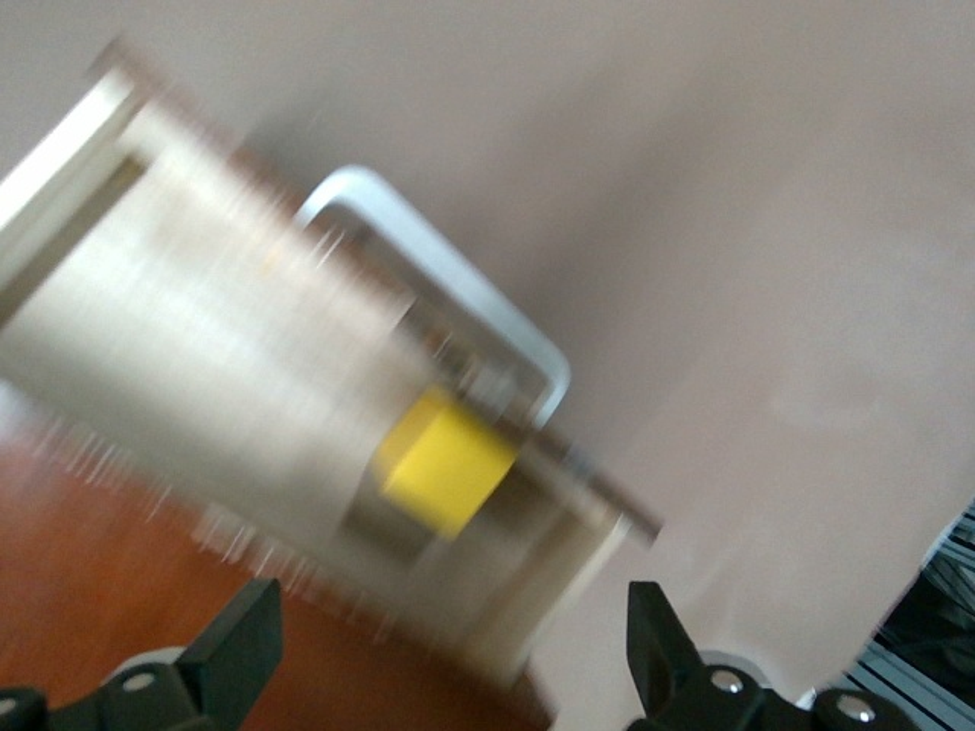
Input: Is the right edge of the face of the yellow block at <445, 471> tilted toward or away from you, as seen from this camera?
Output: Away from me.
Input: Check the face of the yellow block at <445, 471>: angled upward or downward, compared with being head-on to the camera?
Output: Downward.
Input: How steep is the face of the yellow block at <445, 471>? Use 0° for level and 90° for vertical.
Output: 2°.
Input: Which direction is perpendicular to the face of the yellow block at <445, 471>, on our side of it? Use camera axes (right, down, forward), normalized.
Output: x=0.26, y=0.19, z=-0.95
